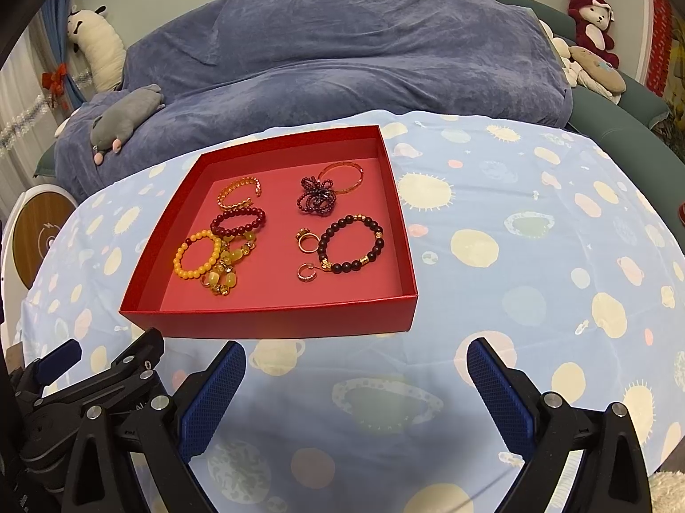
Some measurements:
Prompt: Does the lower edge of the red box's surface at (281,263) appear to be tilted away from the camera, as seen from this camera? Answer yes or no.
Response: no

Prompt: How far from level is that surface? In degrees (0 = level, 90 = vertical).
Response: 0 degrees

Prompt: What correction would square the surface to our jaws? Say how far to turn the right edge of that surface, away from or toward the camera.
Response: turn it 4 degrees away from the camera

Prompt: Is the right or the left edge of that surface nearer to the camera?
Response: right

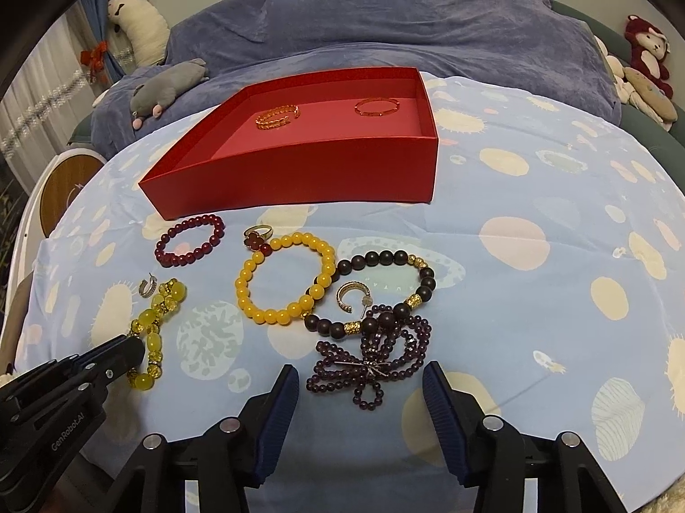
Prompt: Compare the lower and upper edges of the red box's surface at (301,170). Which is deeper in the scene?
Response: lower

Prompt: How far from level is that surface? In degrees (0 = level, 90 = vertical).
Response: 89 degrees

